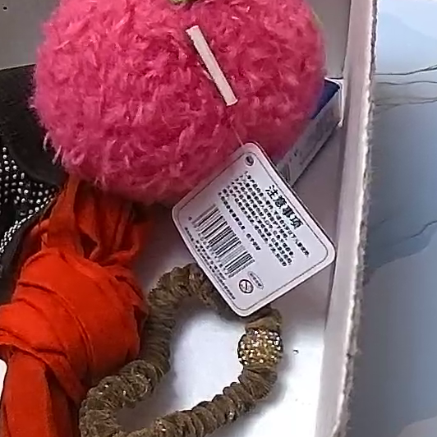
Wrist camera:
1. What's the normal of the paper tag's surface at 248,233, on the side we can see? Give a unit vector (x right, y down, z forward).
(-0.50, -0.06, -0.87)
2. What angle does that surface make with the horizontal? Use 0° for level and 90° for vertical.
37°
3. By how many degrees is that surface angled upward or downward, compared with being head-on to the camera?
2° up
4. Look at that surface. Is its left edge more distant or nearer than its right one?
More distant
